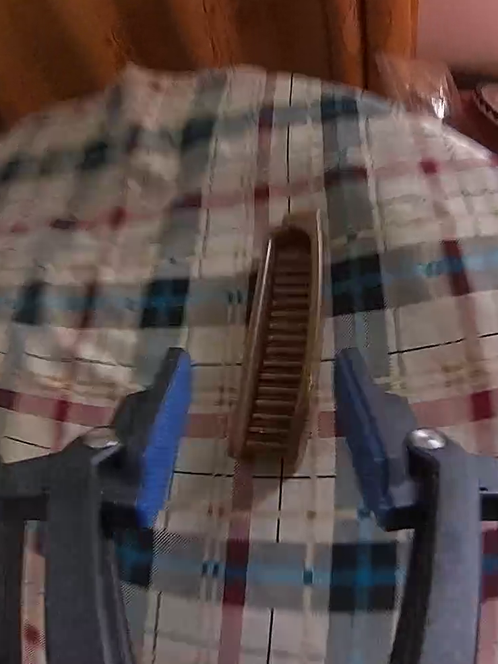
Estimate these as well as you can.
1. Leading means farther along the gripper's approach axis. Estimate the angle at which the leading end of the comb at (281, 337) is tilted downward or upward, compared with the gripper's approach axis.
42° up.
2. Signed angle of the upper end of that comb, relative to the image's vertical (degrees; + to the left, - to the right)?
-8
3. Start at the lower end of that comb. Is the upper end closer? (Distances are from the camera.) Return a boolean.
False
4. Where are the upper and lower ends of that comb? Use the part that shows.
(299, 210) and (262, 463)
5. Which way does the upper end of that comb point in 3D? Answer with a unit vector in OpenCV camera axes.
(0.17, -0.91, 0.38)
